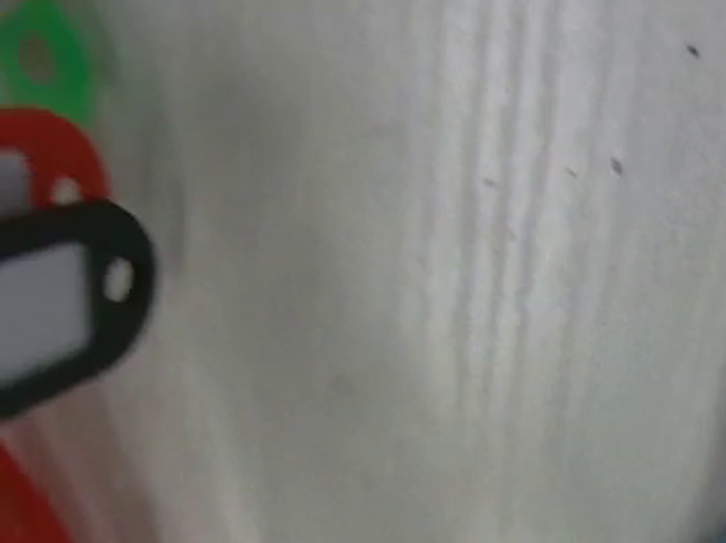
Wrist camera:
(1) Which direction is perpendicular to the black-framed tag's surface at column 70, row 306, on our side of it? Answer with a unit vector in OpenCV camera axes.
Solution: x=0.83, y=0.31, z=-0.47
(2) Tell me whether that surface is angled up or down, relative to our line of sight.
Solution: Down.
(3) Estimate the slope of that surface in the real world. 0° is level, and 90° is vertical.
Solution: 83 degrees.
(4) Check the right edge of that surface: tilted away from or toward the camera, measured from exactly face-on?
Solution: Away.
